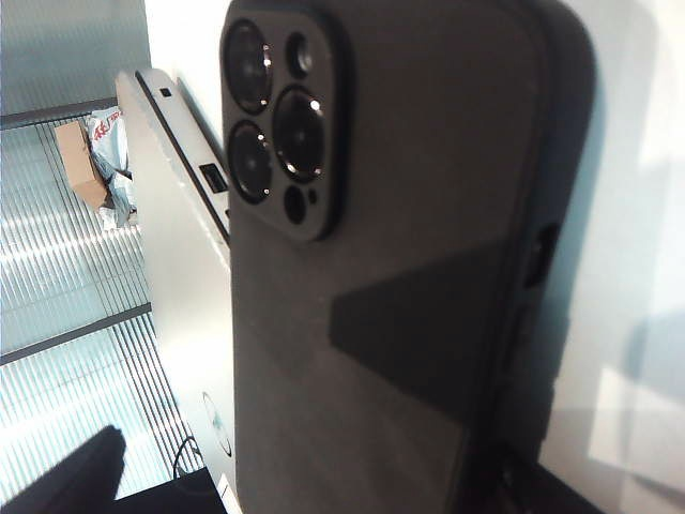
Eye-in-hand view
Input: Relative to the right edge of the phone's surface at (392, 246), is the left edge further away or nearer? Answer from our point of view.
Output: Further away
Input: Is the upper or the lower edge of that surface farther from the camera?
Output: The lower edge
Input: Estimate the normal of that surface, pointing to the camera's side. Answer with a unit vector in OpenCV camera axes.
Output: x=-0.77, y=0.26, z=-0.58
